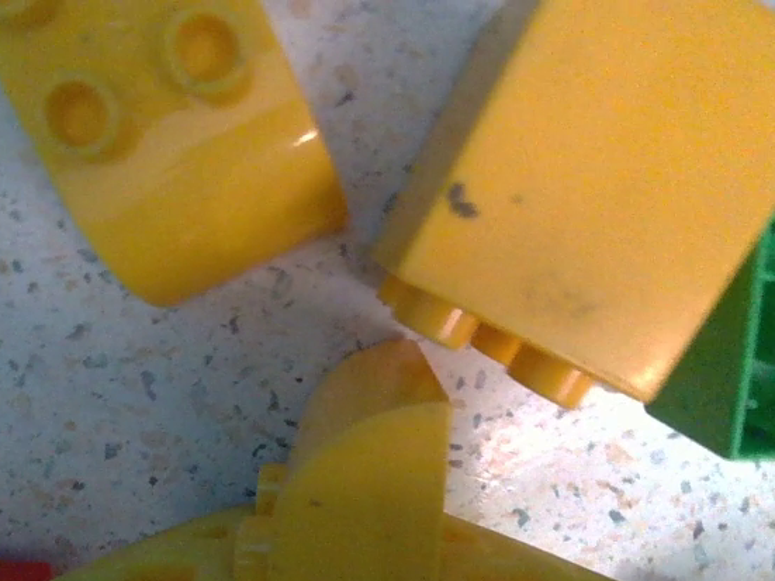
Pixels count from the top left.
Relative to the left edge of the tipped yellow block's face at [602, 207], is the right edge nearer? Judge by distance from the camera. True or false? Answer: False.
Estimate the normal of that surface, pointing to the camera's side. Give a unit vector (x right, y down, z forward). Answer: x=0.12, y=0.13, z=-0.98
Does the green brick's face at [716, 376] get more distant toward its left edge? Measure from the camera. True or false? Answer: True.
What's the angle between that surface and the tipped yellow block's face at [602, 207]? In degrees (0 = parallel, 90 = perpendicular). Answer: 87 degrees.
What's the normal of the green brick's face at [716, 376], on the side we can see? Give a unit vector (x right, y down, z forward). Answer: x=-0.98, y=0.05, z=-0.17
